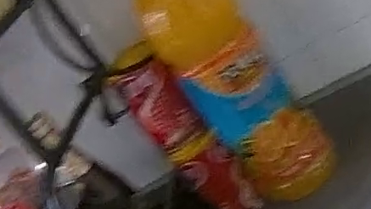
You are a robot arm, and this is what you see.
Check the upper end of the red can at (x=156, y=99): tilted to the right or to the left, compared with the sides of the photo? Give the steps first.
Ends: upper (x=122, y=52); lower (x=191, y=145)
Result: To the left
